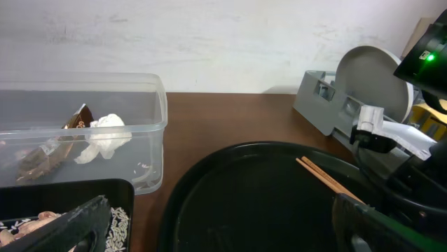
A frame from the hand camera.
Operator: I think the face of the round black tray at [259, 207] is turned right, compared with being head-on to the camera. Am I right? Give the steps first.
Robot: Normal (right, down, forward): [0.14, -0.85, -0.52]
Result: Yes
